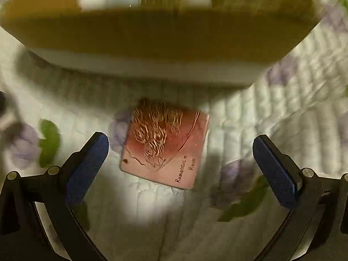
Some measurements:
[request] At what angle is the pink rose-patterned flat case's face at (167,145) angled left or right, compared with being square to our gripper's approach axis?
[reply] 3° left
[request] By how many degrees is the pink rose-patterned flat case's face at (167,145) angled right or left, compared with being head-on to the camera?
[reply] 7° left
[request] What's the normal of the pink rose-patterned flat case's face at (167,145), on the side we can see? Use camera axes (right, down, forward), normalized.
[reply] (-0.08, -0.08, -0.99)
